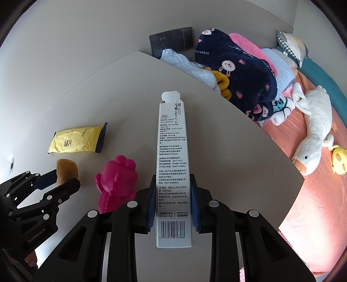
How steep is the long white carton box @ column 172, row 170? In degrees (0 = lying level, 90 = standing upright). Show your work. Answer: Ends: upper column 171, row 91; lower column 174, row 247
Axis, lower to upper (right, down, forward): [-0.02, -0.89, 0.46]
Up: [-0.07, -0.48, -0.87]
Result: 2 degrees
